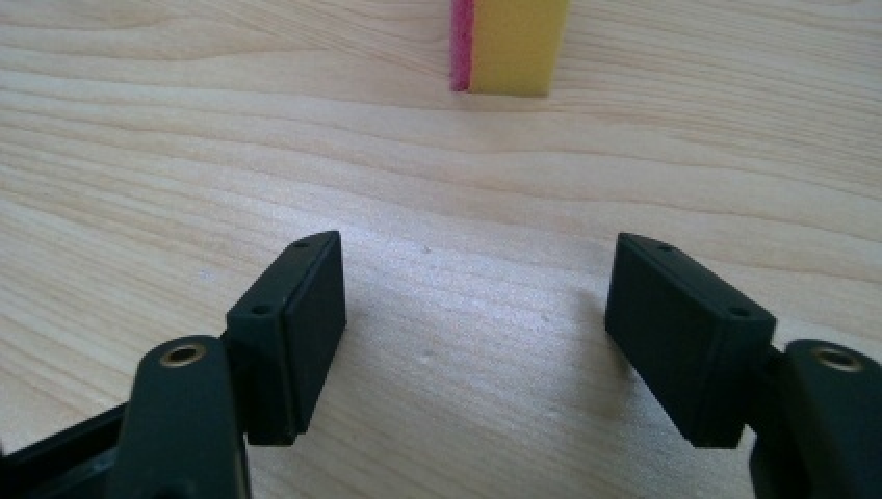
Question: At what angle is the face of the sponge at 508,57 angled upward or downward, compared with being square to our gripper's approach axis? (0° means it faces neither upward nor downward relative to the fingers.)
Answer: Down by 45°

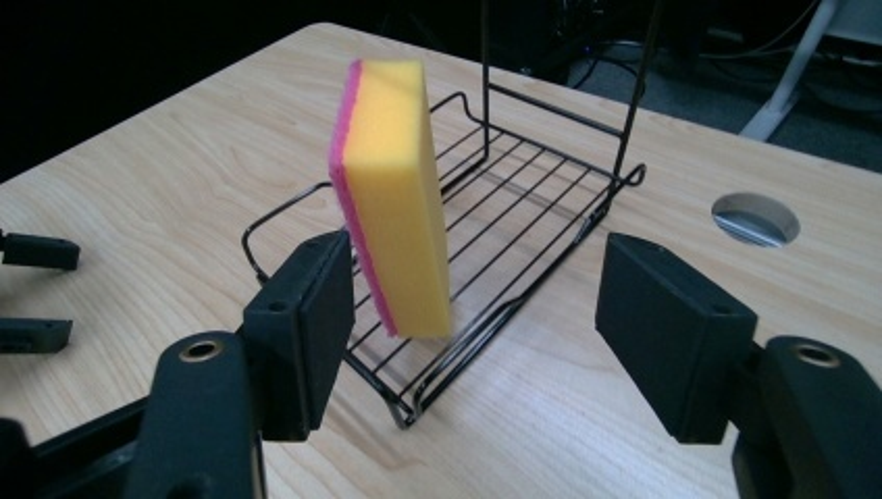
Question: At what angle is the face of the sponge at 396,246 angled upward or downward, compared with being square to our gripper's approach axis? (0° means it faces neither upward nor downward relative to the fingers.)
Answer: Down by 31°

